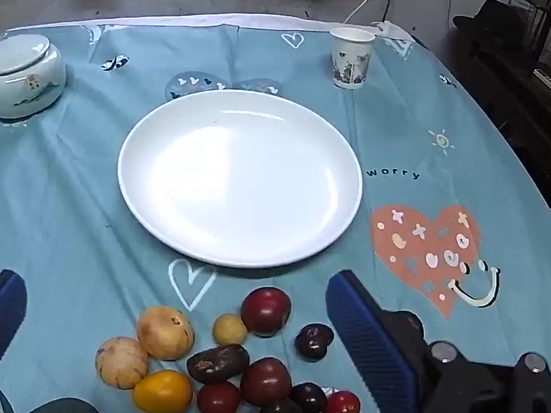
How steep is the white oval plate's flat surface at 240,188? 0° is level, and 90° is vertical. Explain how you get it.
Normal (right, down, forward): [0.17, -0.63, -0.76]
Up: [0.19, -0.62, -0.76]
Result: 1 degree

